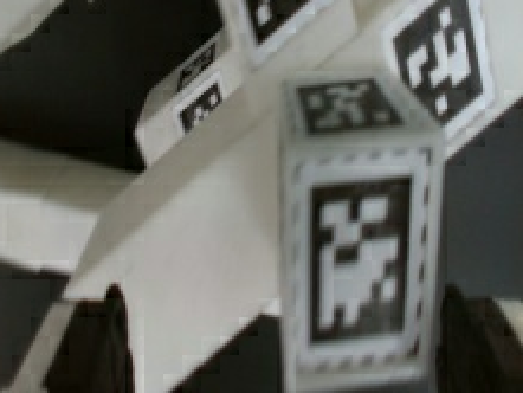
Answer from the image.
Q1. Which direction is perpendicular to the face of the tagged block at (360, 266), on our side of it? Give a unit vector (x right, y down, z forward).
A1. (0.04, 0.41, -0.91)

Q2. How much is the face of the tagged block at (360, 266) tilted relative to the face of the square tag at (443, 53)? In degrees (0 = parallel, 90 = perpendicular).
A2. 0 degrees

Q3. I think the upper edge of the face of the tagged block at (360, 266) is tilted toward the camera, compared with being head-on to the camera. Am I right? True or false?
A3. true

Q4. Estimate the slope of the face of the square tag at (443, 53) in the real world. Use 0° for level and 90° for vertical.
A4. 1 degree

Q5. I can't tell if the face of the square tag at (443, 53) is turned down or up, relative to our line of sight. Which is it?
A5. down

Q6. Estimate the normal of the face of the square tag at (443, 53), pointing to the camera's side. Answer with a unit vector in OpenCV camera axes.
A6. (0.04, 0.41, -0.91)

